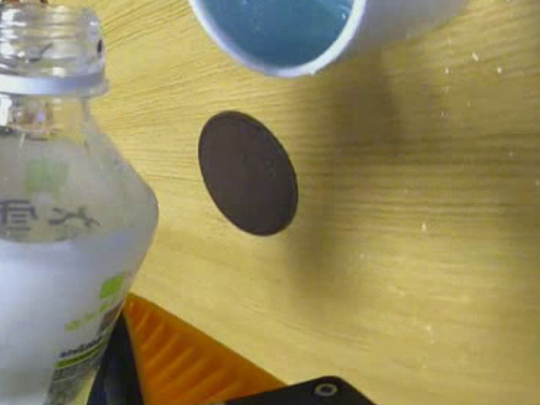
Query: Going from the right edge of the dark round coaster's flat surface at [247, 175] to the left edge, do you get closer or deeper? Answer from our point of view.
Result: deeper
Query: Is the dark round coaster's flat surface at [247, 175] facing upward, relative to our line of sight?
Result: no
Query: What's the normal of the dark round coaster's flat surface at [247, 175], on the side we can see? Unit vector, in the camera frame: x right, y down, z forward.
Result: x=-0.62, y=0.40, z=-0.67
